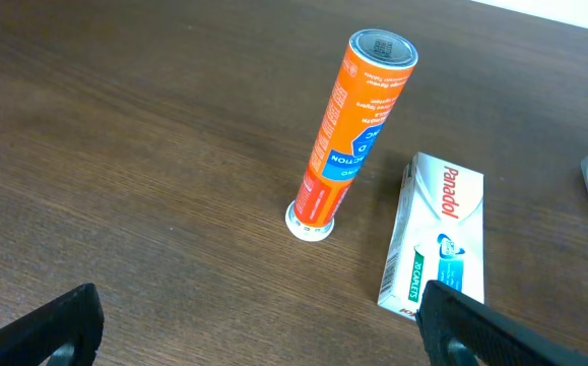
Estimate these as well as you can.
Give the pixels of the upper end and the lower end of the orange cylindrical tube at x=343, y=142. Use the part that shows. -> x=393, y=34 and x=299, y=237
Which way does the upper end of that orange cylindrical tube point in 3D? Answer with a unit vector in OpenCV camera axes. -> x=0.19, y=-0.57, z=-0.80
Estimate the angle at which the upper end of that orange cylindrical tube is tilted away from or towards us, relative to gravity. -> 0 deg
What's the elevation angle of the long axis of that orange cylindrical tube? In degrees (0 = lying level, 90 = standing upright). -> 89 deg
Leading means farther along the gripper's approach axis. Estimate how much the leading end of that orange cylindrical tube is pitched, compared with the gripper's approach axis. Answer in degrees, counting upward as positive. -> -61
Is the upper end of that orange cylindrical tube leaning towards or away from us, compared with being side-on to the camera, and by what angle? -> 49 deg towards us
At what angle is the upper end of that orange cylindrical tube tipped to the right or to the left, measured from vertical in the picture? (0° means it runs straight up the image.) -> 25 deg to the right
